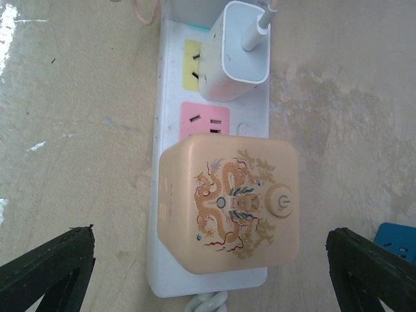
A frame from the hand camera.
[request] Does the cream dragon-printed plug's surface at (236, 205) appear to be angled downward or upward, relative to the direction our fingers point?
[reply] up
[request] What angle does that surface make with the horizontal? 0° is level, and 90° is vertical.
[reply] 1 degree
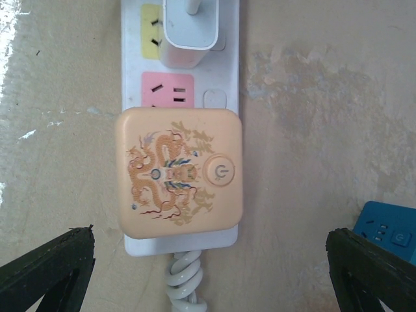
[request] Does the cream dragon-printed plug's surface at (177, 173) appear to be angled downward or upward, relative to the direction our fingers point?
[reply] up
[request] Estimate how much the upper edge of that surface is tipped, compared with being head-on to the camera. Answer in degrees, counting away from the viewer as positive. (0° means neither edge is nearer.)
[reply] -5
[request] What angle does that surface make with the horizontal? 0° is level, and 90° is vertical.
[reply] 1 degree
